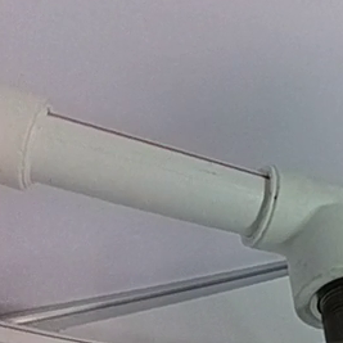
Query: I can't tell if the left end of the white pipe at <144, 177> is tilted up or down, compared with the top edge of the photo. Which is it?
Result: Up
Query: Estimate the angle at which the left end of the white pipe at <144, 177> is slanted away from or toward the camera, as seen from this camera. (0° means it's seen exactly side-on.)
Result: 4° toward
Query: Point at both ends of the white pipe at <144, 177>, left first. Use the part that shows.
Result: <28, 146> and <261, 207>
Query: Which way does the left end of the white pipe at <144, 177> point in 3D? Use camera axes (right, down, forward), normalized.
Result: [-0.96, -0.25, -0.11]
